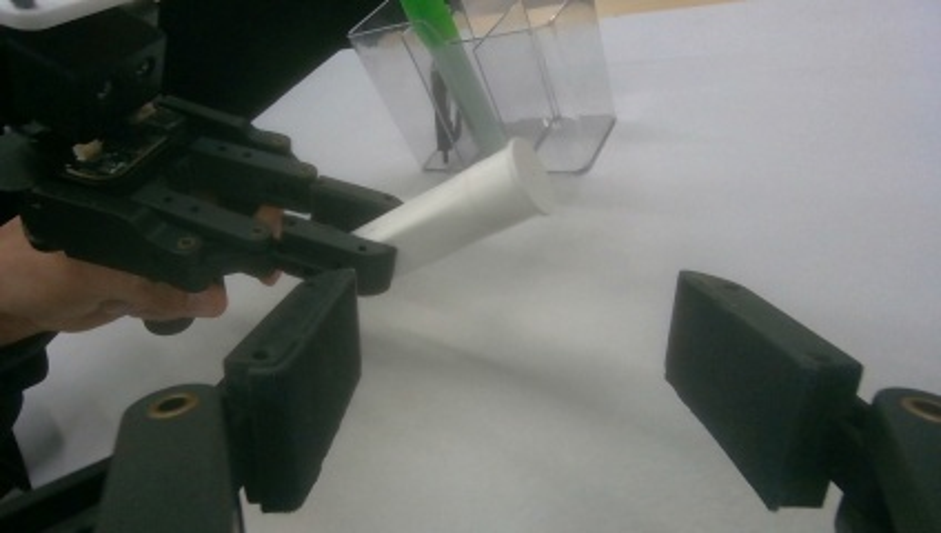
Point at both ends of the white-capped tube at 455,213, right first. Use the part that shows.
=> 545,170 and 367,256
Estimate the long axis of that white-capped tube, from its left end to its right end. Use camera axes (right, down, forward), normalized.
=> x=0.78, y=-0.31, z=-0.54
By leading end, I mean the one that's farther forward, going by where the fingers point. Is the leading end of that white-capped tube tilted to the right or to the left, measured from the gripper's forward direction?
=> left
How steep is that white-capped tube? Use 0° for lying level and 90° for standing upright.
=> 16 degrees
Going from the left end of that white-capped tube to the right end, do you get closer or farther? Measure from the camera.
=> closer
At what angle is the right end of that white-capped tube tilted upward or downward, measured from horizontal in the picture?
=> 26 degrees up
